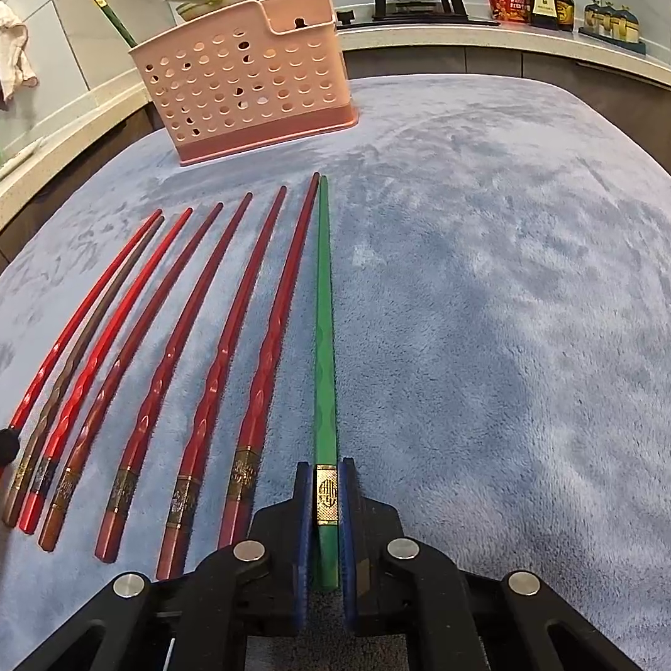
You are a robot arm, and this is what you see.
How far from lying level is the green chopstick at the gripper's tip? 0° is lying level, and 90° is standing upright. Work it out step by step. Ends: lower <327, 590>; upper <323, 176>
Axis, upper to lower (right, down, forward): x=0.03, y=0.73, z=-0.68
Up: x=-0.19, y=-0.64, z=-0.74
Result: 2°
